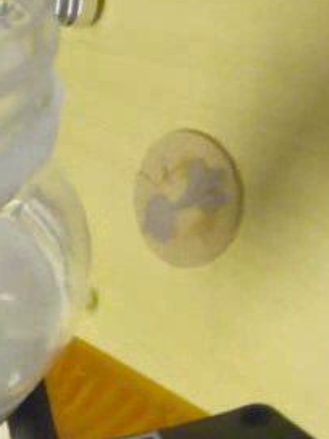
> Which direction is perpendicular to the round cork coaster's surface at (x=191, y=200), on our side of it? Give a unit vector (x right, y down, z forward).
[-0.69, 0.12, -0.71]
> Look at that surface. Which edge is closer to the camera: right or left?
Right.
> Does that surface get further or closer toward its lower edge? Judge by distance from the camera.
Further.
